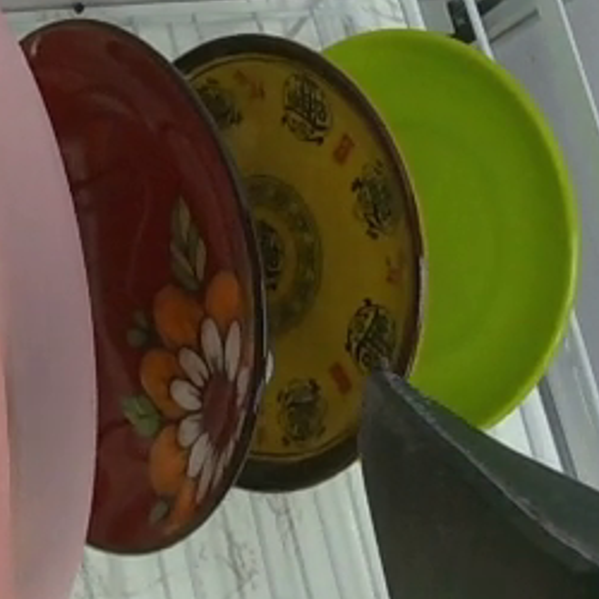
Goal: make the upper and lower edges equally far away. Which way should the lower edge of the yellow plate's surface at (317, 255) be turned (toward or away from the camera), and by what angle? turn it toward the camera by 4 degrees
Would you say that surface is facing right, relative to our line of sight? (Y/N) N
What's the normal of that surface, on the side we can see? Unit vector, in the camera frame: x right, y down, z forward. x=-0.67, y=0.09, z=-0.73
